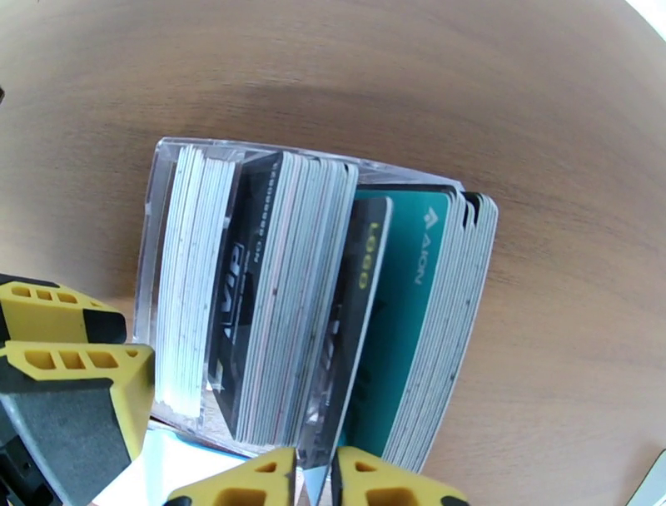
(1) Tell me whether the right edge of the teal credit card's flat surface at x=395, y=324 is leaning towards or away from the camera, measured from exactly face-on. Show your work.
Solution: Normal (right, down, forward): (-0.84, -0.14, -0.53)
Result: Towards the camera.
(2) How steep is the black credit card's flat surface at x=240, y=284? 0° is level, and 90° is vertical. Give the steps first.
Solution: Normal (right, down, forward): (-0.74, -0.11, -0.66)
Up: (0.03, 0.09, -1.00)
Result: 51 degrees.
